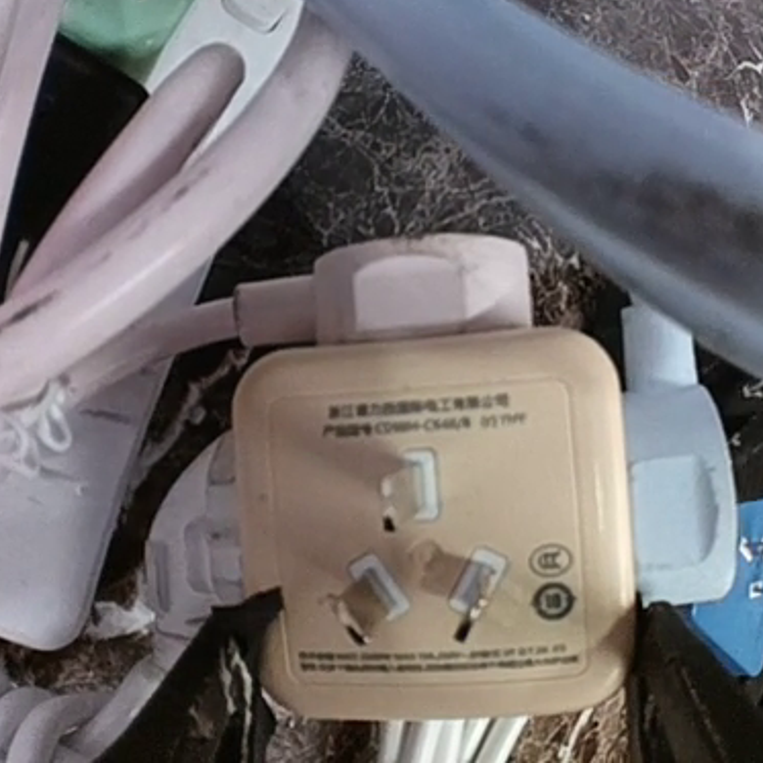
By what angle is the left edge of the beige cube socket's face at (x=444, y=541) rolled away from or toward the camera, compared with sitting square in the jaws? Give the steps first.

Normal (right, down, forward): [-0.16, -0.10, -0.98]
Line between the fingertips: [0.99, -0.01, -0.11]
Result: Away by 3°

